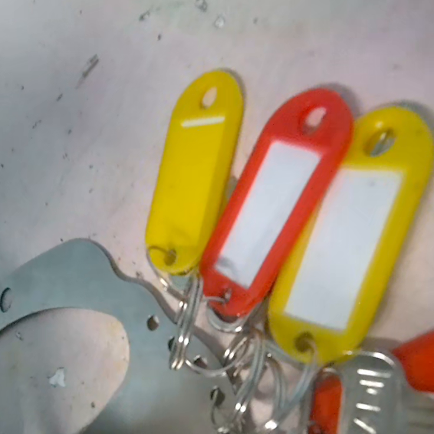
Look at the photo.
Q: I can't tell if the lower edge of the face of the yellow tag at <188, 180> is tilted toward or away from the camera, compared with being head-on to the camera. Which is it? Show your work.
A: Normal (right, down, forward): x=-0.50, y=-0.37, z=-0.79
Result: Toward the camera
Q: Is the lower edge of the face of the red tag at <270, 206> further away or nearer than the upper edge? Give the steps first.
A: Normal (right, down, forward): x=-0.57, y=-0.36, z=-0.74
Result: Nearer
